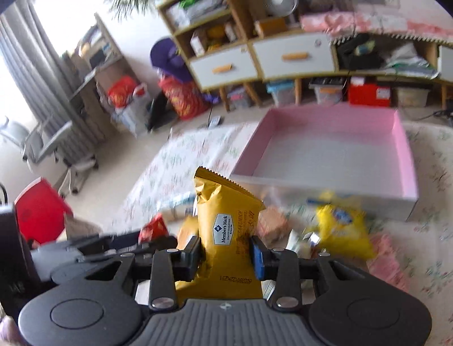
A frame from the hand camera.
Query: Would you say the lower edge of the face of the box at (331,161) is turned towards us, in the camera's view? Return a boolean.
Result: True
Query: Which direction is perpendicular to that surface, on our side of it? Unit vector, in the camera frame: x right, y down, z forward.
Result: [-0.37, -0.67, -0.64]
